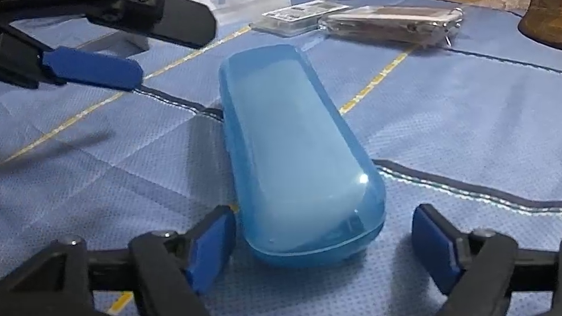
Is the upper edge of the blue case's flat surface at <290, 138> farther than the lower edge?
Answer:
Yes.
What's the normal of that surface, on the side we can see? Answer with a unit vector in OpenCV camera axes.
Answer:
(-0.18, -0.75, -0.63)
